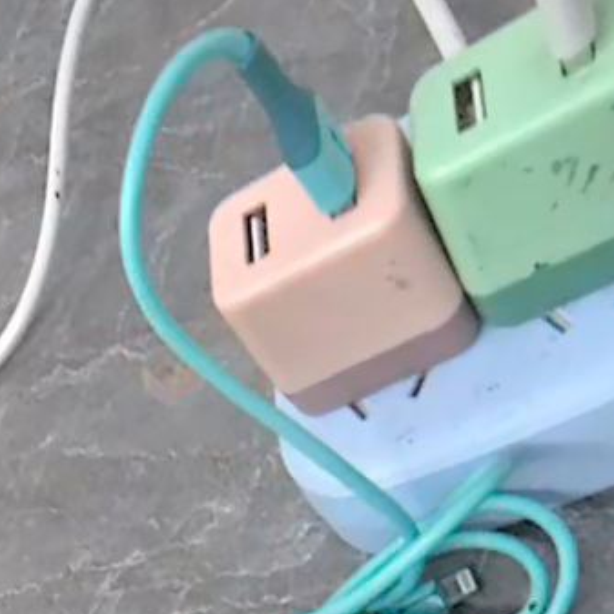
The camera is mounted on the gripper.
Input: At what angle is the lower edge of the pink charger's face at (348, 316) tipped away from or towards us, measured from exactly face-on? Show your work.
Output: Normal (right, down, forward): x=0.13, y=0.74, z=-0.66
Result: 49° away
